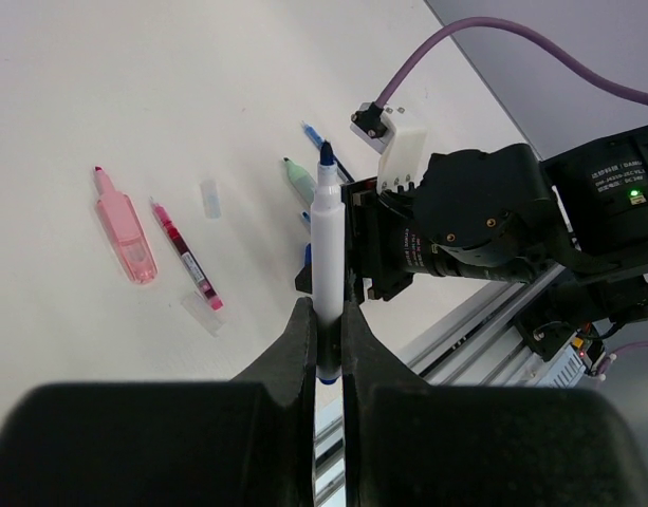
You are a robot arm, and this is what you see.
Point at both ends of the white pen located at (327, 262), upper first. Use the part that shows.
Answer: (327, 142) and (328, 382)
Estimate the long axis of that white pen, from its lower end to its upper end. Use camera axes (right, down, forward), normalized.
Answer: [-0.01, -0.84, -0.55]
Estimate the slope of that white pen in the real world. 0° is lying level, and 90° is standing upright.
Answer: 51 degrees
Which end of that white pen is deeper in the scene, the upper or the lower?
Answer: the lower end
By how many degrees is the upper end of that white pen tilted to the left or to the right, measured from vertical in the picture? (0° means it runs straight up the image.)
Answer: 0 degrees
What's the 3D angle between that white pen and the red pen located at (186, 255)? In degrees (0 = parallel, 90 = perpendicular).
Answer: 53 degrees
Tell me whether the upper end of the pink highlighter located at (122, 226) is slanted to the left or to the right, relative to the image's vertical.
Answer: to the left
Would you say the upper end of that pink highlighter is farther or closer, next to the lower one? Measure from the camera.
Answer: farther
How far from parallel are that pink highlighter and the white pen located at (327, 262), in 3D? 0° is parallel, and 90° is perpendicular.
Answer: 51 degrees
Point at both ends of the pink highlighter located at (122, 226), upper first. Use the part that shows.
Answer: (96, 167) and (146, 282)
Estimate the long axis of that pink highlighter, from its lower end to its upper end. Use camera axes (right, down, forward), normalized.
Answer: [-0.46, -0.87, 0.19]
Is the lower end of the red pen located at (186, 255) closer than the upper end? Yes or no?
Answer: yes
